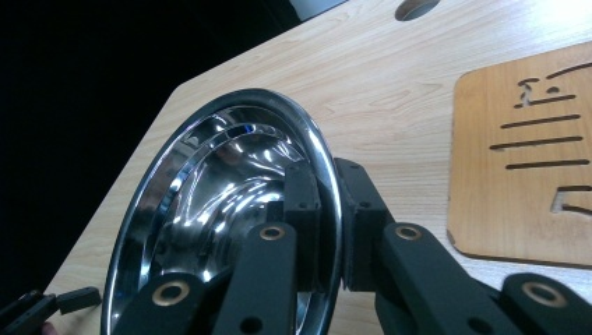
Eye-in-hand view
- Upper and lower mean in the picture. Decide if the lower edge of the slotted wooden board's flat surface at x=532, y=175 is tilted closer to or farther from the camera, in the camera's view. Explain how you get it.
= Normal (right, down, forward): x=-0.57, y=-0.54, z=-0.62
Result: Closer.
